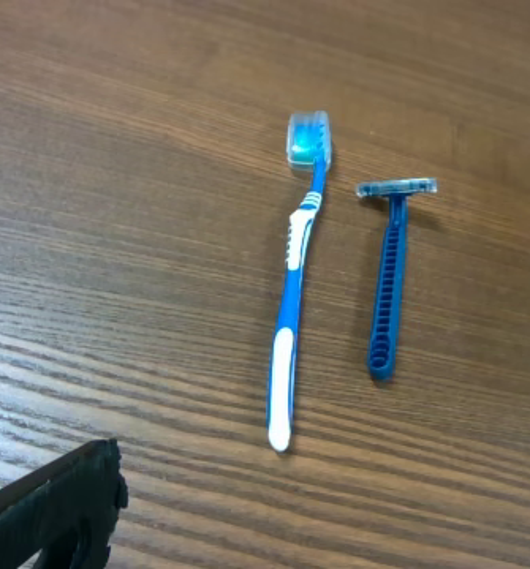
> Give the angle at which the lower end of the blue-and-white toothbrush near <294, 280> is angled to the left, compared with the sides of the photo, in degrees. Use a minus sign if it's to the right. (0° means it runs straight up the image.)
8
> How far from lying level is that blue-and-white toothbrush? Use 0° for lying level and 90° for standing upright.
1 deg.
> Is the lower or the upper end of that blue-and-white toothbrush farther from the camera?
The upper end.
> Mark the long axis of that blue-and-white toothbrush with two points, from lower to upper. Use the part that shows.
<271, 450> and <318, 110>
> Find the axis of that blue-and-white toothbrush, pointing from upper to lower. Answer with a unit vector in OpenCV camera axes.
[-0.14, 0.83, -0.54]
